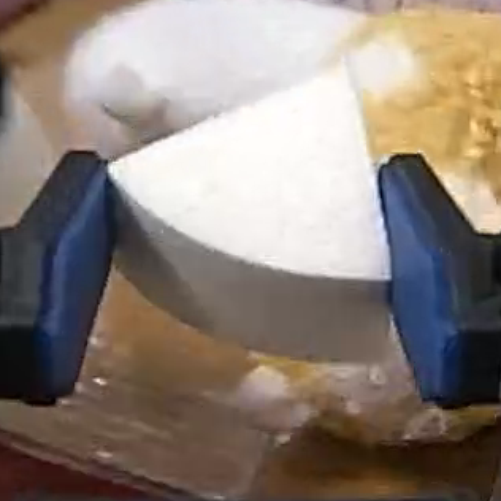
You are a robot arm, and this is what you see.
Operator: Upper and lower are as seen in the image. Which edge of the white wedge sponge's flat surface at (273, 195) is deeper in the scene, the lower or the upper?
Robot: upper
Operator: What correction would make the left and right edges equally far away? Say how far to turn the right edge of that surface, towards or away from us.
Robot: turn it 4° towards us
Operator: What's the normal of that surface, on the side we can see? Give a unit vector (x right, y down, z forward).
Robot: (0.03, -0.66, -0.75)
